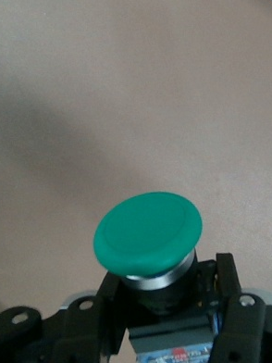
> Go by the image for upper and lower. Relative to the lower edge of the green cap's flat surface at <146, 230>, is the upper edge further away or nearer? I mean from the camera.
Further away.
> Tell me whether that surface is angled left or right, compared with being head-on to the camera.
Left.
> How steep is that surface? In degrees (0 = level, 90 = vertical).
59 degrees.
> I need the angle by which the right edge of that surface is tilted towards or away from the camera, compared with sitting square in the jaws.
Towards by 5 degrees.
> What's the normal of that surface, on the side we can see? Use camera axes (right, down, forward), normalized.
[-0.19, -0.79, -0.58]
